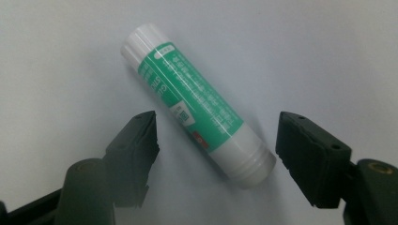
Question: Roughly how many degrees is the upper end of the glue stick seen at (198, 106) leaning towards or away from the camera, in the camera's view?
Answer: away from the camera by 3 degrees

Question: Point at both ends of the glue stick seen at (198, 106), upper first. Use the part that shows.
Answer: (133, 31) and (261, 181)

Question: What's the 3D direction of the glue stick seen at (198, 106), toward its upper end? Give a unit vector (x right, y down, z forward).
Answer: x=-0.65, y=-0.76, z=0.02

